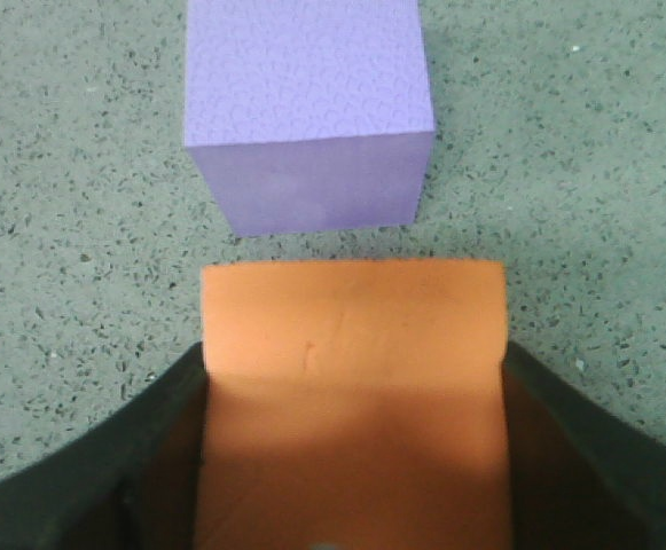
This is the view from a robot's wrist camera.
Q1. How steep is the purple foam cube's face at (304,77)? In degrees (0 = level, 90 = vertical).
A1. 1 degree.

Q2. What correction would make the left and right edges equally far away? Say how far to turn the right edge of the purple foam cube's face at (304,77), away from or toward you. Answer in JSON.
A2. {"turn": "away", "degrees": 7}

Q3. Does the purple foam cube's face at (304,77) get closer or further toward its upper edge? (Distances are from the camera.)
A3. Further.

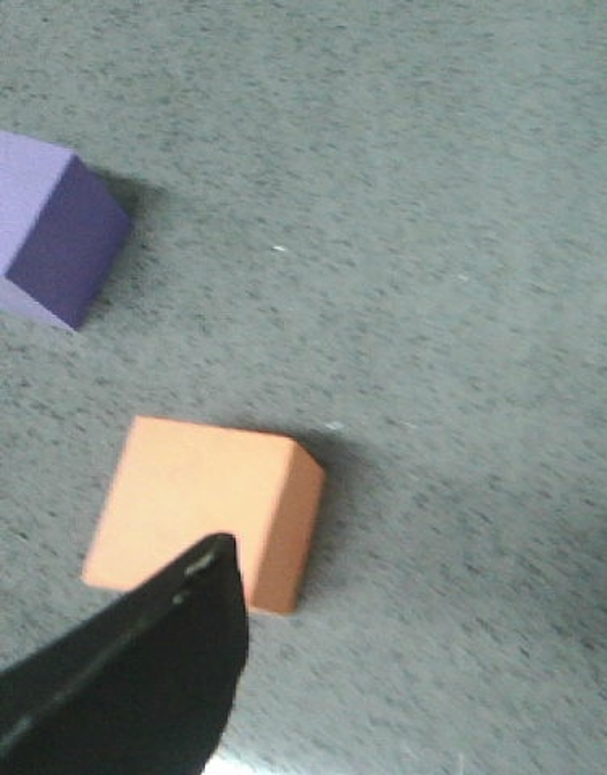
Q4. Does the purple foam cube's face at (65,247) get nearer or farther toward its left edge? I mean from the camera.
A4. Nearer.

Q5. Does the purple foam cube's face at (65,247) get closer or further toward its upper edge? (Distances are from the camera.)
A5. Closer.

